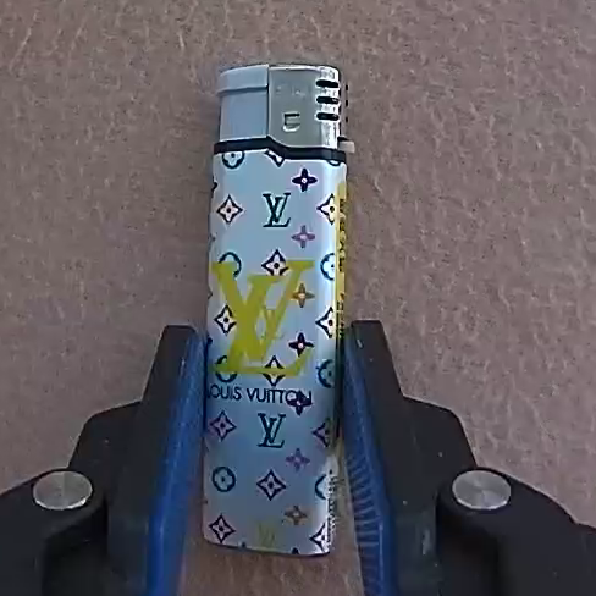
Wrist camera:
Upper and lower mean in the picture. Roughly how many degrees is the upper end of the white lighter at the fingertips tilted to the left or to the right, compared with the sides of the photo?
right by 3°
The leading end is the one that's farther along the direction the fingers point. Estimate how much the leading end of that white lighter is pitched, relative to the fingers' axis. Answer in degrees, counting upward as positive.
63
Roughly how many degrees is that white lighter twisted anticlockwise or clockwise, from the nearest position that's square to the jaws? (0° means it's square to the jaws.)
clockwise by 4°
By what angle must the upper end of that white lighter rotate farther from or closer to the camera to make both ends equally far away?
0°
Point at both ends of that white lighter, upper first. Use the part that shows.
(287, 63) and (258, 555)
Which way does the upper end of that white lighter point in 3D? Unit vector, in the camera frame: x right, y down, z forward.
(0.05, -1.00, 0.02)
